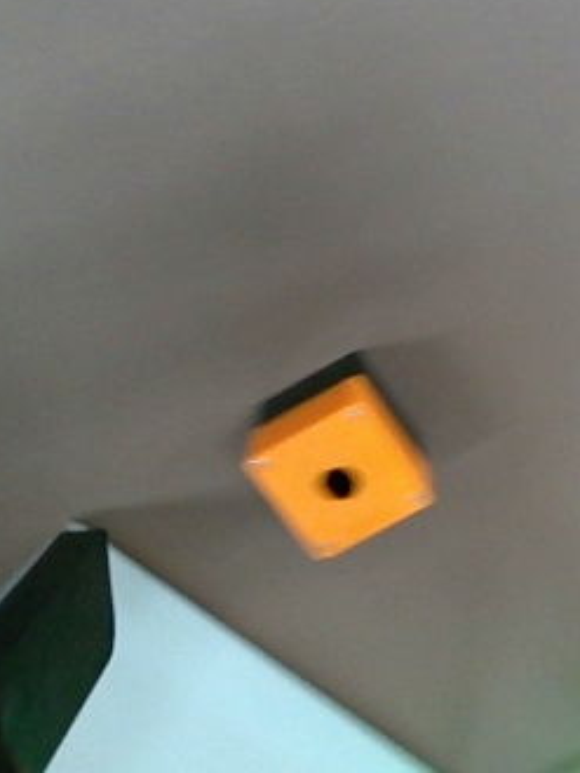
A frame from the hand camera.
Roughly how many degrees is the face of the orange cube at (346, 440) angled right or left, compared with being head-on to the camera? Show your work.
Normal (right, down, forward): [-0.08, 0.48, -0.88]
Result: 2° left
